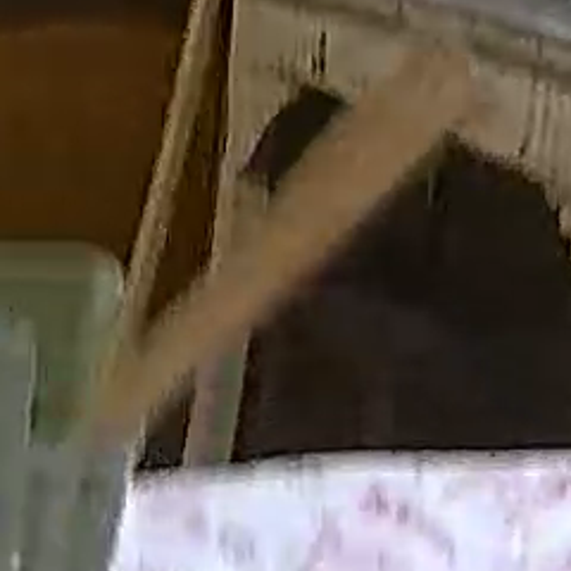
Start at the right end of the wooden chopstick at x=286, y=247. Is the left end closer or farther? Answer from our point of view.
Farther.
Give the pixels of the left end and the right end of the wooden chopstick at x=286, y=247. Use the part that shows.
x=92, y=428 and x=471, y=60
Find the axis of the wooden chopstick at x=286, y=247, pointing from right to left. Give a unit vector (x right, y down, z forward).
x=-0.71, y=0.64, z=0.30
